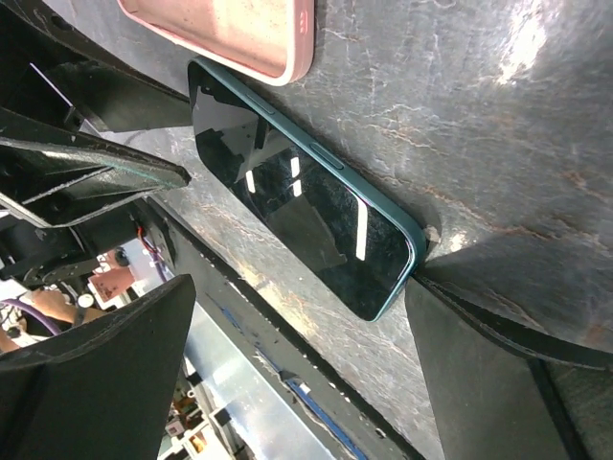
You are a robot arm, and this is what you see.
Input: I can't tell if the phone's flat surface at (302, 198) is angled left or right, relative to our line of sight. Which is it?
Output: left
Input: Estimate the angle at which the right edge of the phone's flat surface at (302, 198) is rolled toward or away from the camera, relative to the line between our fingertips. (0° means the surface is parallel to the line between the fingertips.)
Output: toward by 48 degrees
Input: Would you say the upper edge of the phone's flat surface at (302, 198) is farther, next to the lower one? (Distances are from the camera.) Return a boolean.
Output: false
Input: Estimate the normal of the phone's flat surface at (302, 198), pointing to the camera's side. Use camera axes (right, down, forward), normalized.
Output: x=-0.73, y=0.44, z=-0.52
